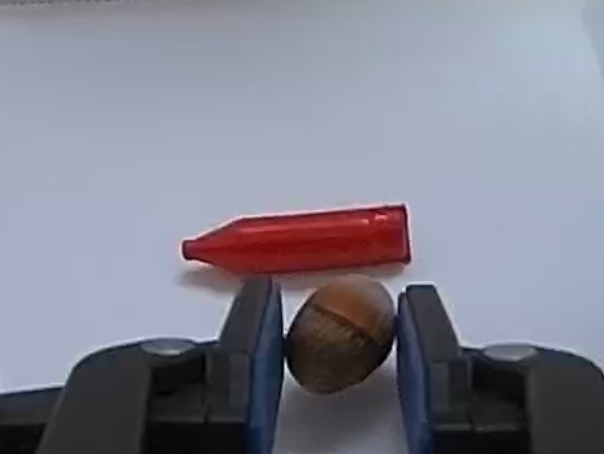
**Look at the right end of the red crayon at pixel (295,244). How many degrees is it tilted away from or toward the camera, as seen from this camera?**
9 deg toward

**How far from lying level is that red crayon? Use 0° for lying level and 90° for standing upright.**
3 deg

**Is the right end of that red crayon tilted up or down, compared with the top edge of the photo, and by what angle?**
5 deg up

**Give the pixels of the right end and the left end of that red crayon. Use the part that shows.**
(409,233) and (181,253)

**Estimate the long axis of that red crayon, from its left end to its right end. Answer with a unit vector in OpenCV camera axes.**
x=0.98, y=-0.09, z=-0.15

